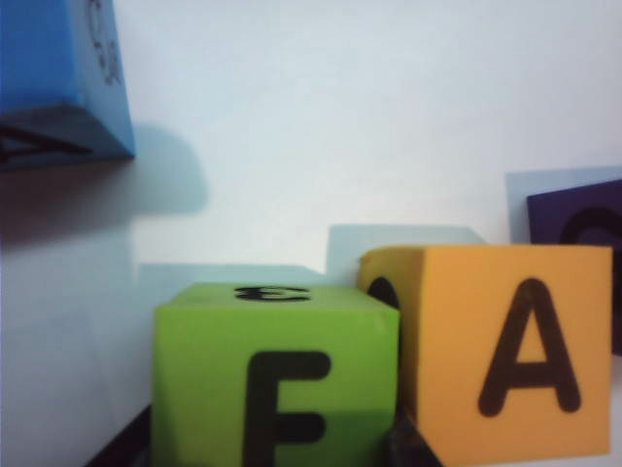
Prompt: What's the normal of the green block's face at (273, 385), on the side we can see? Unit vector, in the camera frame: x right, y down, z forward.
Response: [0.12, -0.02, -0.99]

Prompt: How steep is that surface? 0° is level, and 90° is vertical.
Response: 4°

